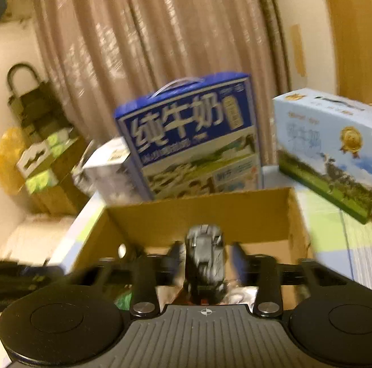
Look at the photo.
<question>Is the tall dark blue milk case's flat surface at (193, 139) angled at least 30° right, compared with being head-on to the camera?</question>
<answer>No</answer>
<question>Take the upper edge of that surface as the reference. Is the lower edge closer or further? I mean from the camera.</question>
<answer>Further</answer>
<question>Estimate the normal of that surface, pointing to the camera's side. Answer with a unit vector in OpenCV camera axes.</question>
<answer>[0.27, 0.48, -0.84]</answer>
